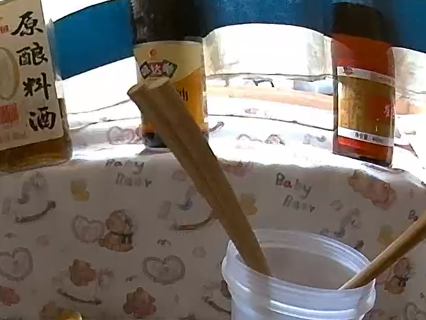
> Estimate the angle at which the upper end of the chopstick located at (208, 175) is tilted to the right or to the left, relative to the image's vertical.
32° to the left
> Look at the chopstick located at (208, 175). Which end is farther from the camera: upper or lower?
the lower end
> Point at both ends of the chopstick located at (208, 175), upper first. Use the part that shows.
(141, 81) and (264, 277)
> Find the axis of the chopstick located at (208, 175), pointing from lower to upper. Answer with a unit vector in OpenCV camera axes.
[-0.42, -0.75, -0.51]
